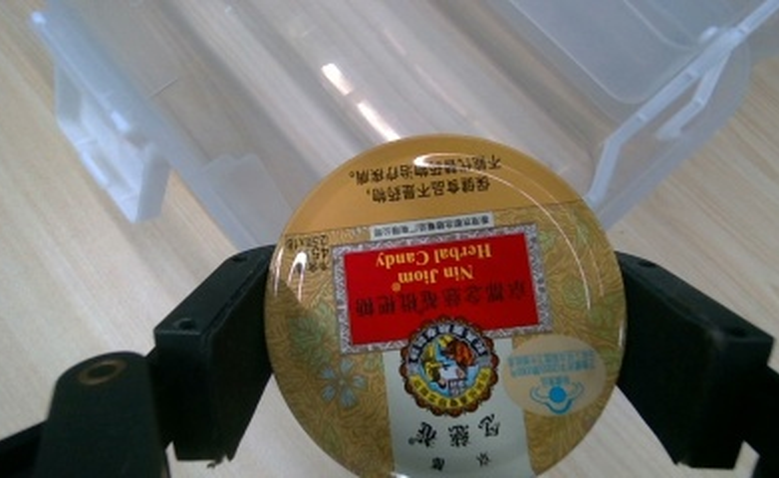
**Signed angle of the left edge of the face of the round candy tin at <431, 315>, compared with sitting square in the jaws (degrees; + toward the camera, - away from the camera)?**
-3

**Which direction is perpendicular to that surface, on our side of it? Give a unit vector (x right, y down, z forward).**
(-0.05, -0.10, -0.99)

